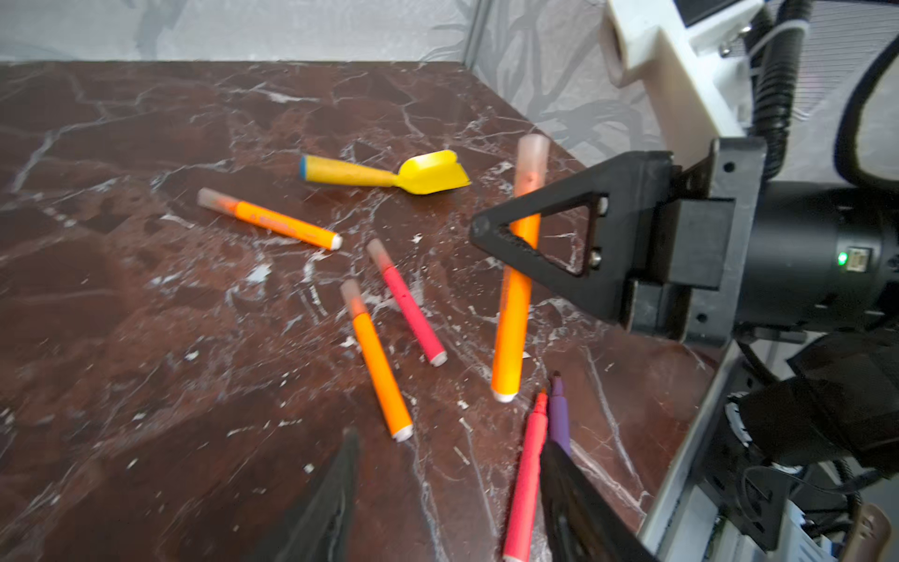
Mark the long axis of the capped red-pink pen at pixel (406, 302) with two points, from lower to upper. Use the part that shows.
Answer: (441, 364) and (371, 240)
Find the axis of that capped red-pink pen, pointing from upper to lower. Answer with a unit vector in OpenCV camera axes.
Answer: [0.52, 0.74, -0.42]
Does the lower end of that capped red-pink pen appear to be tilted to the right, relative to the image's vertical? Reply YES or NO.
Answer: YES
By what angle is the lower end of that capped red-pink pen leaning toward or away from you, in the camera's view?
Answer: toward by 27°
